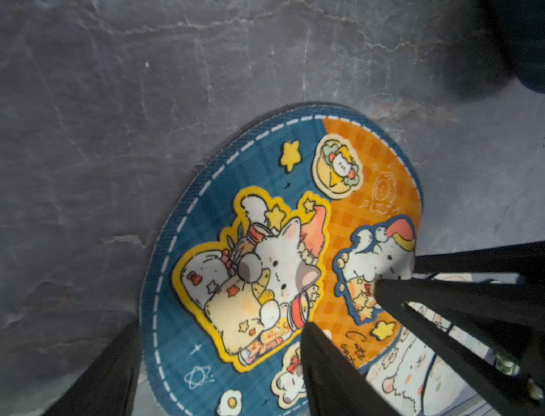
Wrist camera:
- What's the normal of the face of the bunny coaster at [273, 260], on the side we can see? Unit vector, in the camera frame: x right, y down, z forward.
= x=0.57, y=0.22, z=-0.79
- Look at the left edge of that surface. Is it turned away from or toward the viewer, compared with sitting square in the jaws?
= toward
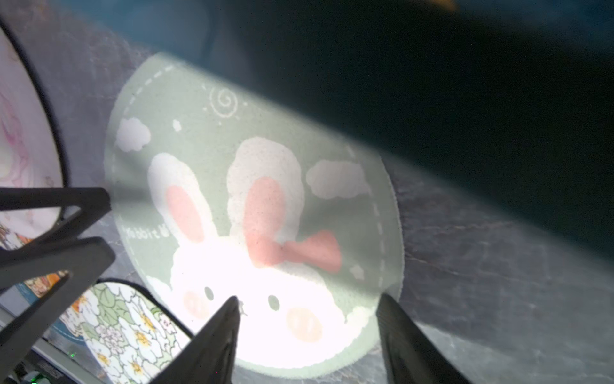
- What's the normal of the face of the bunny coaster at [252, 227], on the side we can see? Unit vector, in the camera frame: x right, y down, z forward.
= x=-0.31, y=0.30, z=-0.90
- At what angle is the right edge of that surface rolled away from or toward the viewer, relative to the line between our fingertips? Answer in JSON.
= {"direction": "toward", "degrees": 18}
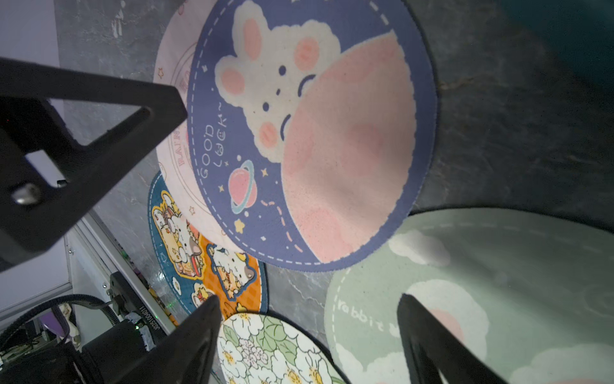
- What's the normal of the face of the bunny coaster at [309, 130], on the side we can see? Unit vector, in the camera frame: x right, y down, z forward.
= x=-0.46, y=0.25, z=-0.85
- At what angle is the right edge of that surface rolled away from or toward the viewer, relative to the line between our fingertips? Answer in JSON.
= {"direction": "toward", "degrees": 27}
